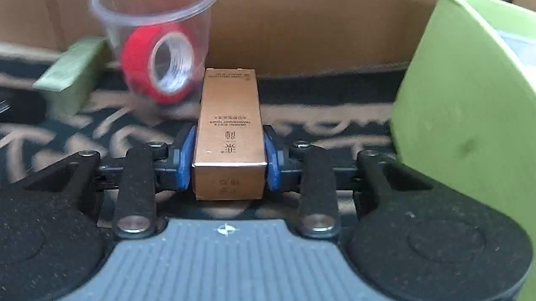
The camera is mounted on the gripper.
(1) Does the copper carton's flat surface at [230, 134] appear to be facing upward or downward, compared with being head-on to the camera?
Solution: up
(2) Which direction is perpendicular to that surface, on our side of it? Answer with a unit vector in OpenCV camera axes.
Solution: [0.08, -0.72, -0.69]
